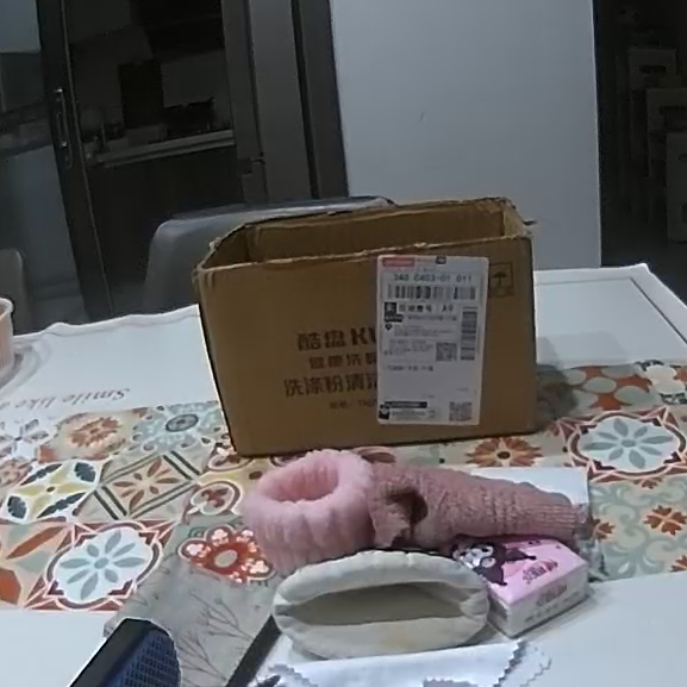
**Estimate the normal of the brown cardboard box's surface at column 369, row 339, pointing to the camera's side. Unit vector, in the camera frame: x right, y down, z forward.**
(-0.10, 0.38, -0.92)

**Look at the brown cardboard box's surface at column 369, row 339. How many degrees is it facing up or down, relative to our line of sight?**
22 deg down

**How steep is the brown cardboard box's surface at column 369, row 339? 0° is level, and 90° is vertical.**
90 deg

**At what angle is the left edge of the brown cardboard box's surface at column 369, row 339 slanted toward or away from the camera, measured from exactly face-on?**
4 deg away

